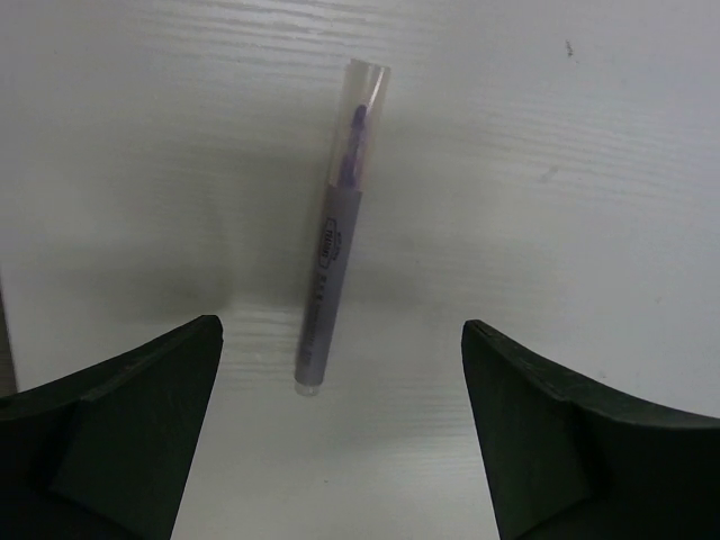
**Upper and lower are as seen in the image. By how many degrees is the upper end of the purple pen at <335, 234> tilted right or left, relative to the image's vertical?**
11 degrees right

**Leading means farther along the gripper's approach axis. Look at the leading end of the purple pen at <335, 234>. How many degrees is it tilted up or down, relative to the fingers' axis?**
57 degrees up

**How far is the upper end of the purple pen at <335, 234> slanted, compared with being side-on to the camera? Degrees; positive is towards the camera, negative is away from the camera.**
14

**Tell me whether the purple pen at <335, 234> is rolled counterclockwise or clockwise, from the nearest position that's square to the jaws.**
clockwise

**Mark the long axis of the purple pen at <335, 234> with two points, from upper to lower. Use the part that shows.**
<368, 63> and <304, 395>

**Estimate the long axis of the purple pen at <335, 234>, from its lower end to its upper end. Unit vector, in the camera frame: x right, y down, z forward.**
x=0.20, y=-0.94, z=-0.27

